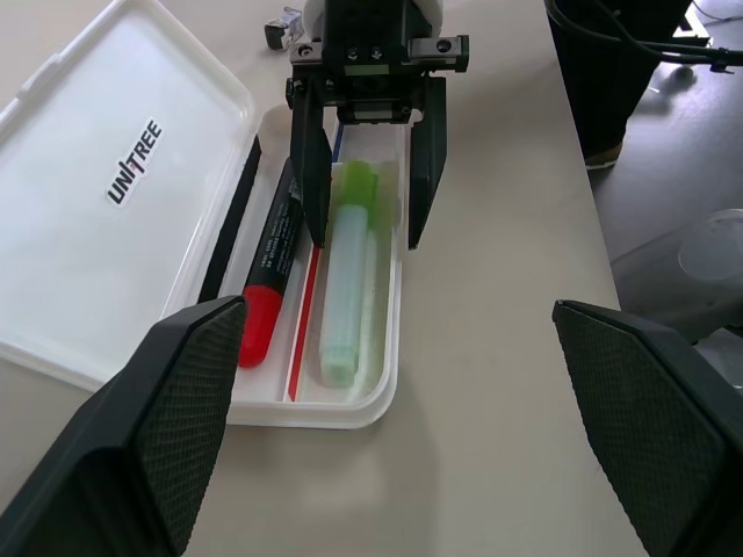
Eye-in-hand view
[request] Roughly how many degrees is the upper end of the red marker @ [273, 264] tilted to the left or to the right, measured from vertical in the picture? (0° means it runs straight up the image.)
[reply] 12° to the right.
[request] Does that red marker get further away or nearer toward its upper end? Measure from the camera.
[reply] Further away.
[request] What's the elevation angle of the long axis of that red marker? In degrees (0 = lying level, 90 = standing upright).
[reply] 4°.
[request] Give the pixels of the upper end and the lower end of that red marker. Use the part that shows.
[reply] [295, 160] and [251, 369]
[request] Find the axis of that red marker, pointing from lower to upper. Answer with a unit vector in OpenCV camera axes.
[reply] [0.06, -0.83, 0.55]
